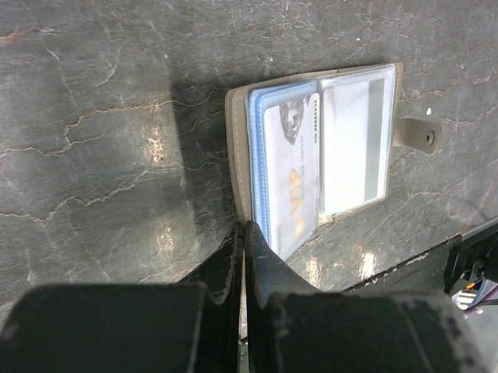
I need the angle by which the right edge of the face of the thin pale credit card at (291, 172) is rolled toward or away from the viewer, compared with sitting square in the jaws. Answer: 49° away.
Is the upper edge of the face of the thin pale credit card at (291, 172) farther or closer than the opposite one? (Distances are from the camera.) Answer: Closer.
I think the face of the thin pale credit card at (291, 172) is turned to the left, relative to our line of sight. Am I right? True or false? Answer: False.
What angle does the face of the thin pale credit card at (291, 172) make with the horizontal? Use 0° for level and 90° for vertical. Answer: 17°.
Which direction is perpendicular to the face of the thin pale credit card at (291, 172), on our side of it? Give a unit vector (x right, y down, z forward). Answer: (0.76, 0.16, -0.63)
